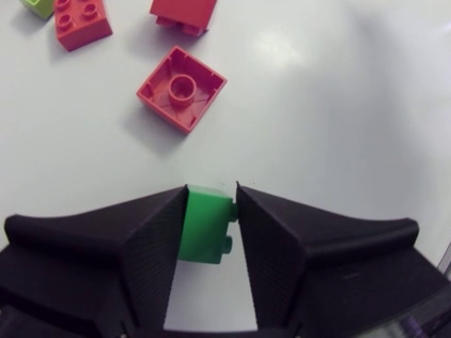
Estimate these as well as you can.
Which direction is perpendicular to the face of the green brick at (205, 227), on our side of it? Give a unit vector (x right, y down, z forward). [0.14, 0.12, -0.98]
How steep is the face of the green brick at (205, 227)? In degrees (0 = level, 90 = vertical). 6 deg.
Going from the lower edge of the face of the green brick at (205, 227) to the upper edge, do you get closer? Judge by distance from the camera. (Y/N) Y
